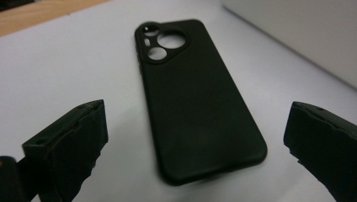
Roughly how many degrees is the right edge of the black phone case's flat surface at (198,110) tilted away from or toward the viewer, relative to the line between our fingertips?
2° away from the viewer
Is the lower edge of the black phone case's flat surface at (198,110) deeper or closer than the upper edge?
closer
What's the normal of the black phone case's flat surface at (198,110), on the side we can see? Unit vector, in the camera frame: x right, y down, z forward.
x=0.03, y=-0.54, z=-0.84
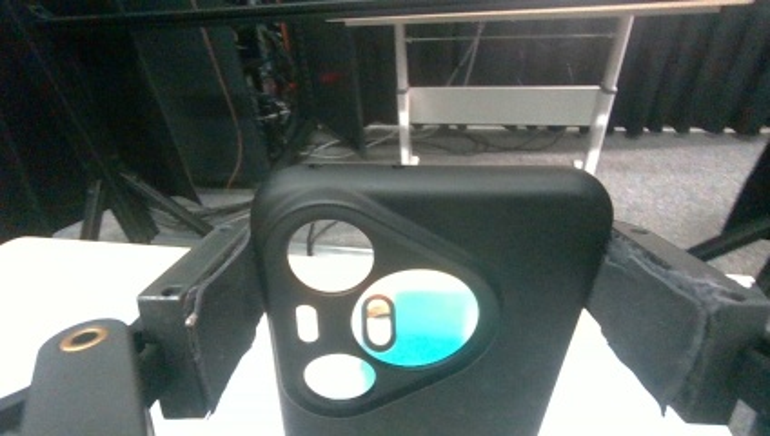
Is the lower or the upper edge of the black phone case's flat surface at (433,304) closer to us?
the upper edge
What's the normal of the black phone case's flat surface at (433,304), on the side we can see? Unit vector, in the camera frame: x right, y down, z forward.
x=0.04, y=0.34, z=-0.94
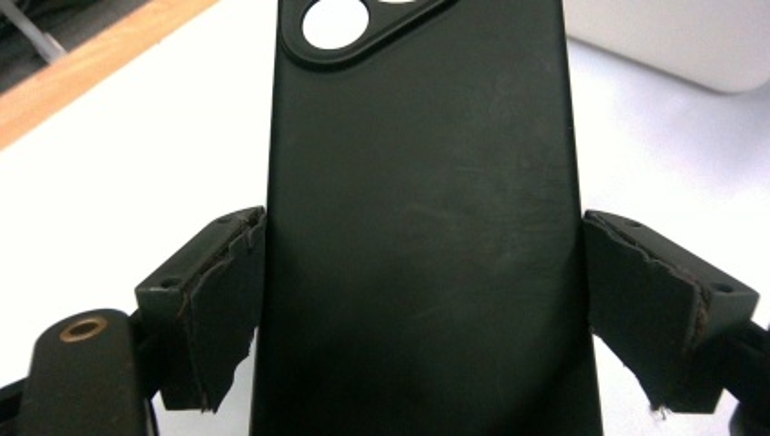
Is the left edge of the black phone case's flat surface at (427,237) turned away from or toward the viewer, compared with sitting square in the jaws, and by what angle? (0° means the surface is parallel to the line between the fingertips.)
0°
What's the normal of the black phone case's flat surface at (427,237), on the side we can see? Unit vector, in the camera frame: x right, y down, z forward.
x=0.00, y=-0.16, z=-0.99
